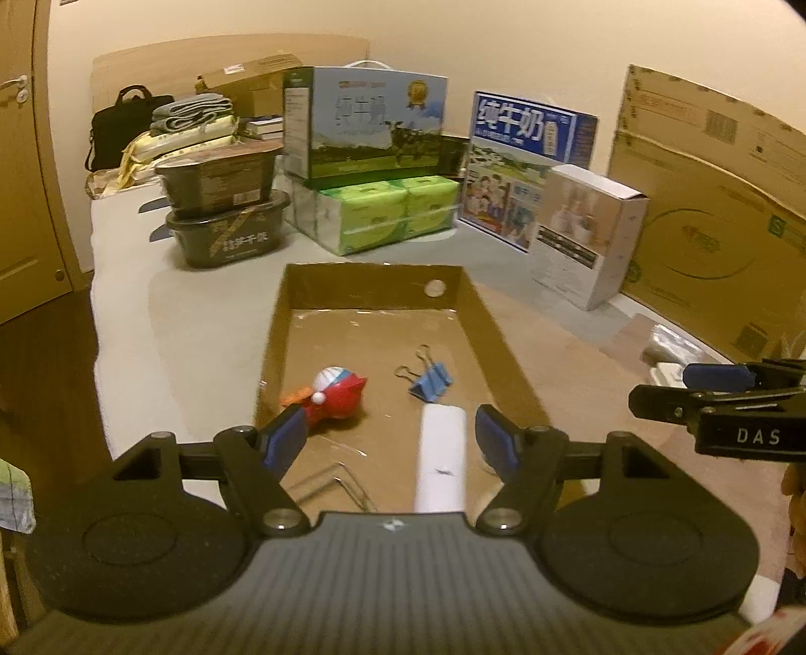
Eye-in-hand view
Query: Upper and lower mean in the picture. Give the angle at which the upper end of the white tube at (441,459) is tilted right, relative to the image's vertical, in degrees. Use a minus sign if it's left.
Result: 1
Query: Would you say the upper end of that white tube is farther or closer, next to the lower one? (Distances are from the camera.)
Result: Farther
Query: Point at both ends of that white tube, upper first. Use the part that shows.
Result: (442,404) and (440,513)
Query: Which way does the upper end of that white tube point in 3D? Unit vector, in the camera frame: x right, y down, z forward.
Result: x=0.08, y=-0.50, z=0.86
